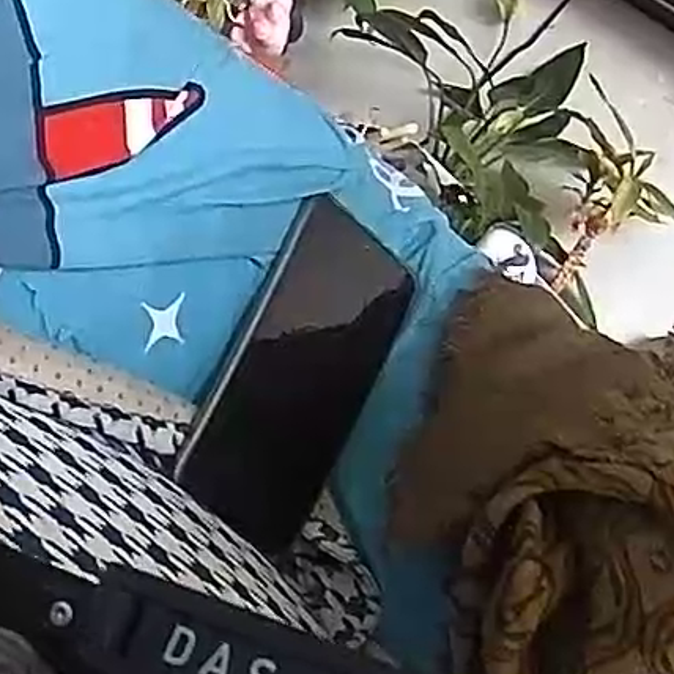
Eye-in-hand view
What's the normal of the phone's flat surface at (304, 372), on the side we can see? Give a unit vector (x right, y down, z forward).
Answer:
(0.57, 0.03, -0.82)
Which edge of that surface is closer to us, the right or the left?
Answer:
the left edge
